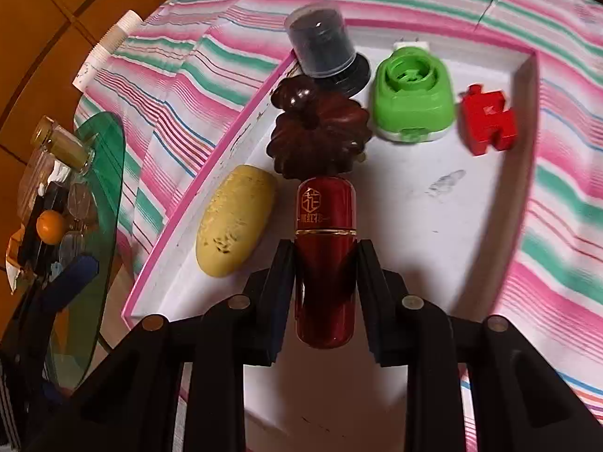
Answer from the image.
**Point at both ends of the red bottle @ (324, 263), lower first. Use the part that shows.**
(322, 348) and (326, 176)

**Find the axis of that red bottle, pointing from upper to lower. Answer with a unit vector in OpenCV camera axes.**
(-0.03, 1.00, -0.02)

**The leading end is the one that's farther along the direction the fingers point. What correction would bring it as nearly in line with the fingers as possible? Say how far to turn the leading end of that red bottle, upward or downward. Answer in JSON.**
{"turn": "down", "degrees": 63}

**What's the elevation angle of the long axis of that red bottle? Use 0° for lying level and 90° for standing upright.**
15 degrees

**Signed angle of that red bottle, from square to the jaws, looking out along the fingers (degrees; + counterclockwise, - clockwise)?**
-1

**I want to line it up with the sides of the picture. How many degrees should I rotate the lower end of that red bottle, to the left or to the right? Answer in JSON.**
{"turn": "right", "degrees": 1}

